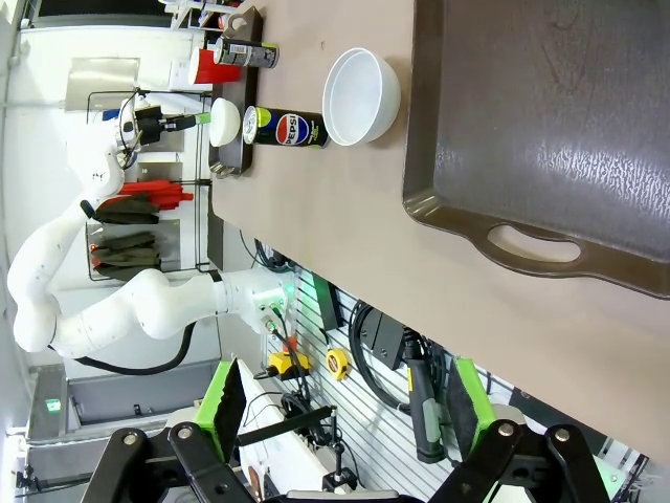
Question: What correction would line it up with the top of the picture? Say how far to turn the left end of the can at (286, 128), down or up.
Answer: Turn it 7 degrees down

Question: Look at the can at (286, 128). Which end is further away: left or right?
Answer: The right end

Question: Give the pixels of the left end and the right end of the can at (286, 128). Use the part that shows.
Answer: (242, 123) and (329, 133)

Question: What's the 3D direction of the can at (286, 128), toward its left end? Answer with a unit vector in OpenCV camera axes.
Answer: (-0.85, 0.03, -0.52)

